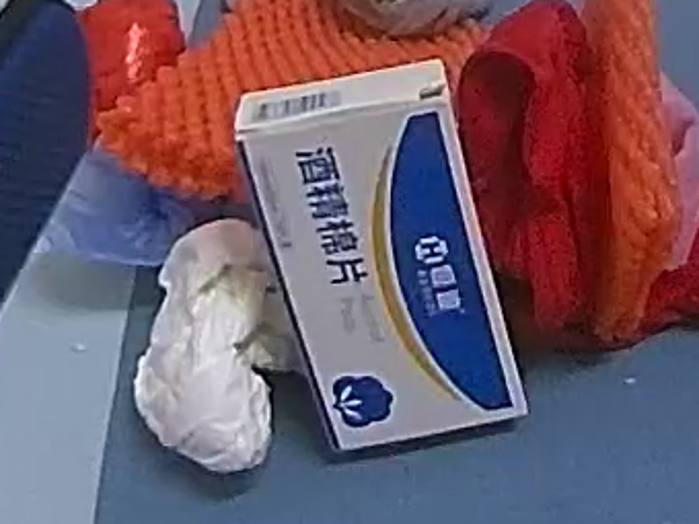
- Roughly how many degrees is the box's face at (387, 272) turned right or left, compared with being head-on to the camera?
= right by 2 degrees
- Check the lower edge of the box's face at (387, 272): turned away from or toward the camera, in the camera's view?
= away
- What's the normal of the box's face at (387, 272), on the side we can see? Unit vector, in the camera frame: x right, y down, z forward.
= [0.01, 0.44, -0.90]
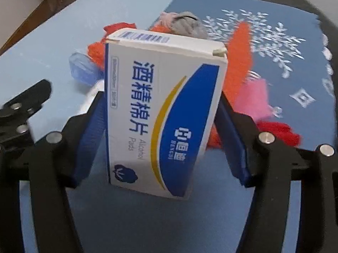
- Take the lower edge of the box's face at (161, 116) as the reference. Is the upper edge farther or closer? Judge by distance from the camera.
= closer
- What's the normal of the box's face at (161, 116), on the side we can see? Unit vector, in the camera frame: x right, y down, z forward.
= [-0.12, 0.57, -0.81]
